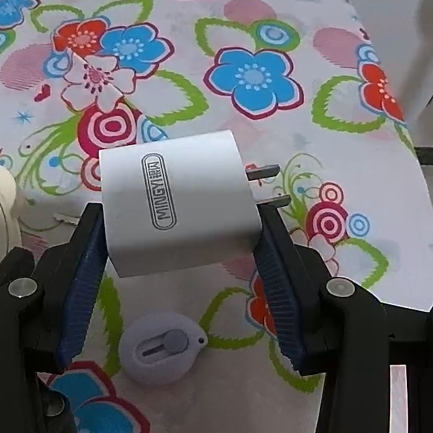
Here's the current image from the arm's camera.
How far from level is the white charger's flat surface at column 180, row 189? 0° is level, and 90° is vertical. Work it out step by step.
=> Normal (right, down, forward): x=0.05, y=-0.42, z=-0.91
Up: x=0.06, y=-0.45, z=-0.89
Result: 2°
